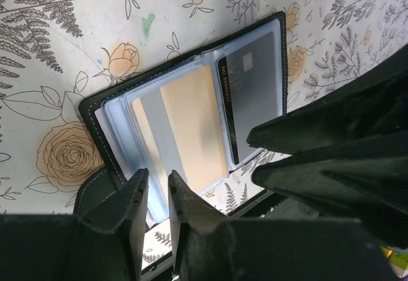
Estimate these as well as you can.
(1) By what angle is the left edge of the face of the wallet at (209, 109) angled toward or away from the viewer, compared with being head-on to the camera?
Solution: 42 degrees toward the viewer
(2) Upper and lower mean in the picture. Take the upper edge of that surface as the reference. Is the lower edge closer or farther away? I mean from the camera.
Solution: Farther away
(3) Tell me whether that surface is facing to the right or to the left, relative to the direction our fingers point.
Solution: To the right
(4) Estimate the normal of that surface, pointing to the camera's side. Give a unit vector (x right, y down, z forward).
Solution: x=0.64, y=0.30, z=-0.70
